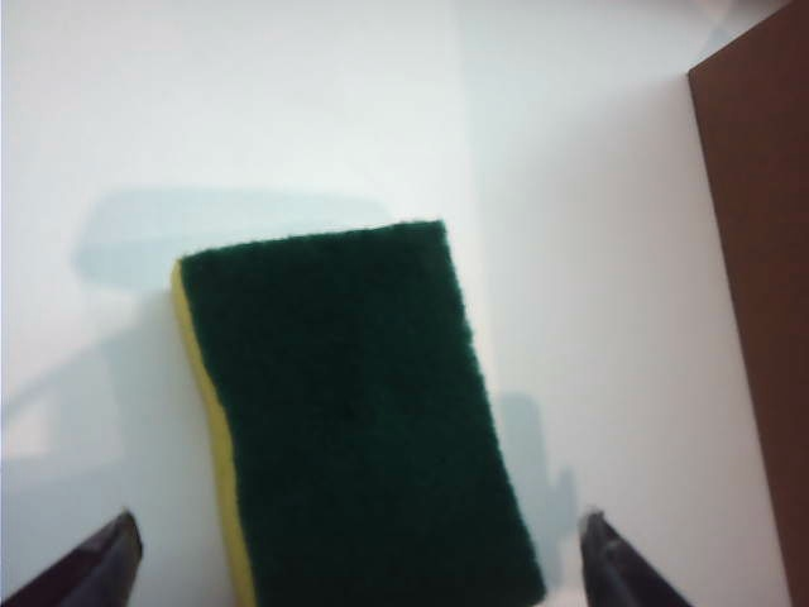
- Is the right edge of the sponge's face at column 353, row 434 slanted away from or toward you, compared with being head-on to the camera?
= Away from me.
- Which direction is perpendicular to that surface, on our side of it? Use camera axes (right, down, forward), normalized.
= [0.43, -0.19, -0.88]
